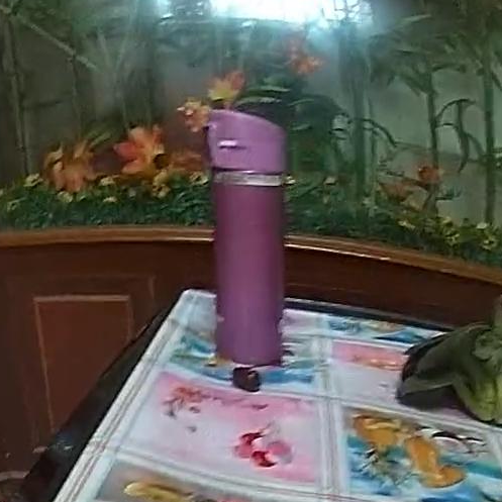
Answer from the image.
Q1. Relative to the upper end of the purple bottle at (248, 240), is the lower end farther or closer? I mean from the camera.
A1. Farther.

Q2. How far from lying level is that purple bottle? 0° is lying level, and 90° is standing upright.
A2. 87°.

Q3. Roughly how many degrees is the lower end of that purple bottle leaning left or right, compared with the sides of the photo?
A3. Right by 1°.

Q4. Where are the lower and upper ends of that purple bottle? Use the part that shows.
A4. (246, 374) and (243, 108)

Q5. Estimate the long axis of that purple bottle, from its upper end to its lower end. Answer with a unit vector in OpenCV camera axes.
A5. [-0.04, 0.98, 0.19]

